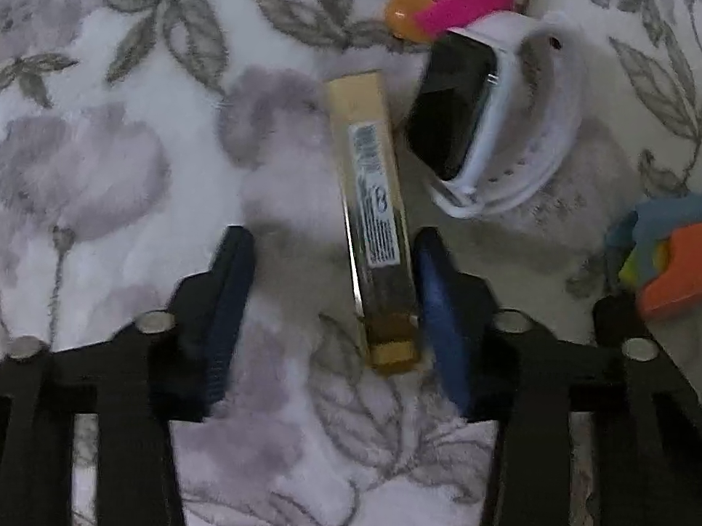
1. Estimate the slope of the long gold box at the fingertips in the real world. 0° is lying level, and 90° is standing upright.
5°
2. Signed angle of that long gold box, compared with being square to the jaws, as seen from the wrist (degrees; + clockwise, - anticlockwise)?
-9
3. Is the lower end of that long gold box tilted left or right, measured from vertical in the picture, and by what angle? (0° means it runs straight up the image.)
right by 8°
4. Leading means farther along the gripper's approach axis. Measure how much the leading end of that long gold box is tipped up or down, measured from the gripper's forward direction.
up by 53°
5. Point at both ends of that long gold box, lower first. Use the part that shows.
396,373 and 351,73
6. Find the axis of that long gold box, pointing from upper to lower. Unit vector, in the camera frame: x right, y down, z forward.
x=0.13, y=0.99, z=-0.06
